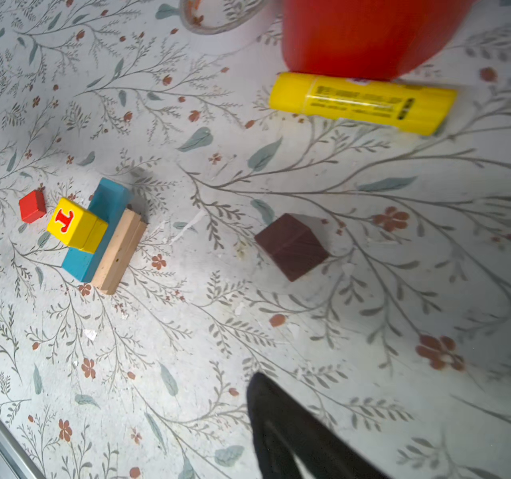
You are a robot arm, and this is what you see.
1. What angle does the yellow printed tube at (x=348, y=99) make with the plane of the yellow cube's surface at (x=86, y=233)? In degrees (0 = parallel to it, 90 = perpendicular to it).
87°
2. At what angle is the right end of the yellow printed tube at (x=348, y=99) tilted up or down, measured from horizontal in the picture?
7° down
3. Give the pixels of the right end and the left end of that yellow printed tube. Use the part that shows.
(x=449, y=111) and (x=272, y=90)
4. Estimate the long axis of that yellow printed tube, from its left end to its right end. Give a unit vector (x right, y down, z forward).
x=0.90, y=0.40, z=-0.14
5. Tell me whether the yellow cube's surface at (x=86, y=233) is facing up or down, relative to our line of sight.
down
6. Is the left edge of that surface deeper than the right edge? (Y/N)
N
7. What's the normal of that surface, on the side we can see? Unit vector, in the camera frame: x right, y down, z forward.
x=0.88, y=0.46, z=-0.12
